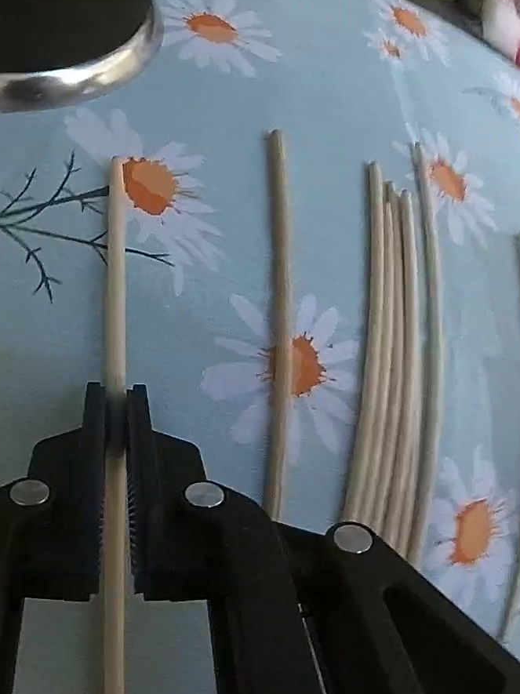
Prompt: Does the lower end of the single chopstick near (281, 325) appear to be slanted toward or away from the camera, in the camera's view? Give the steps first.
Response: Ends: lower (270, 519); upper (273, 129)
Axis, upper to lower (right, down, forward): (-0.02, 0.96, -0.29)
Result: toward

